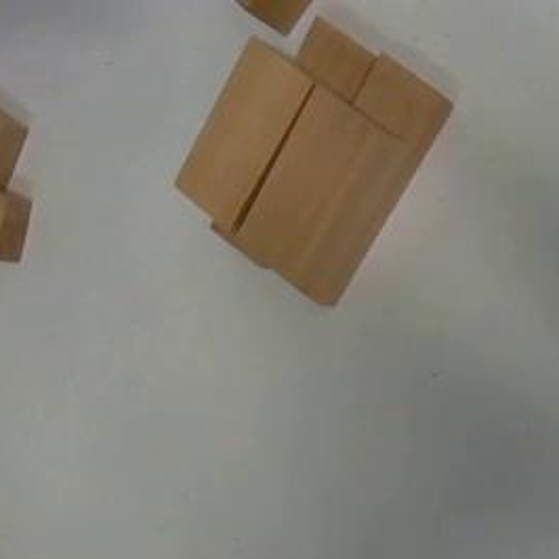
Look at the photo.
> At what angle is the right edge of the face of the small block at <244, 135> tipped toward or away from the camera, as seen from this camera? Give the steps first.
Normal (right, down, forward): [-0.50, -0.05, -0.87]
Result: 32 degrees toward
